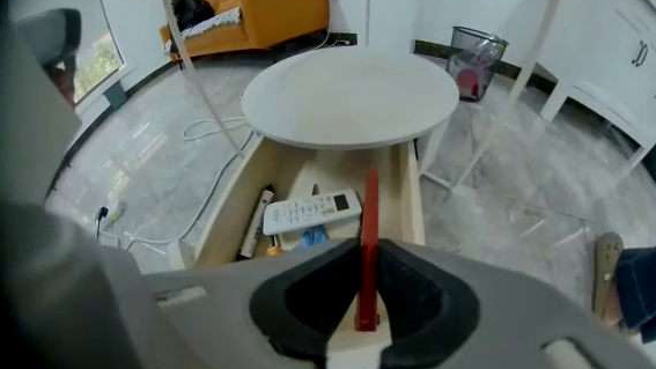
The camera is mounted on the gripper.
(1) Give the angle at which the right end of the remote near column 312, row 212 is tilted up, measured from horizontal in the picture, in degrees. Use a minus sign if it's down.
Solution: 12
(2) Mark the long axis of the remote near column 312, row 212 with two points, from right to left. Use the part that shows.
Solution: column 359, row 201 and column 261, row 222
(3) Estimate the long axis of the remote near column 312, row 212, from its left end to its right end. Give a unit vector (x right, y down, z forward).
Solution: [0.98, -0.21, -0.05]
